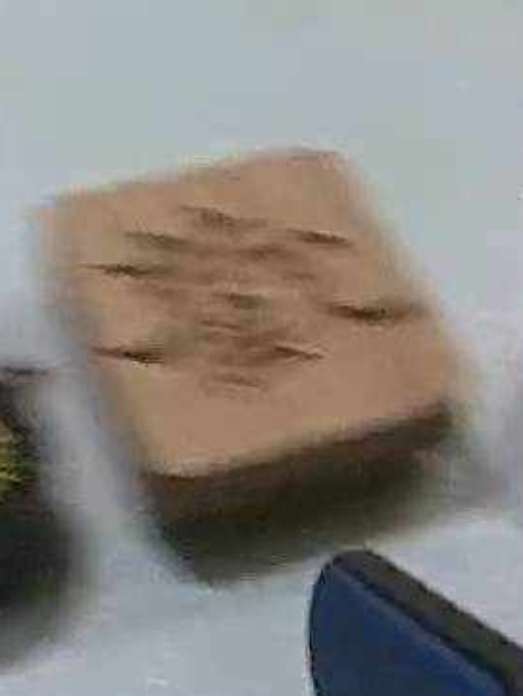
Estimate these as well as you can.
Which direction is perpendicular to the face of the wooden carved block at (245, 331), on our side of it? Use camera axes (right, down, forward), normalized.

x=0.06, y=-0.68, z=-0.73

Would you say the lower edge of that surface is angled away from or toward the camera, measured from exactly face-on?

Toward the camera.

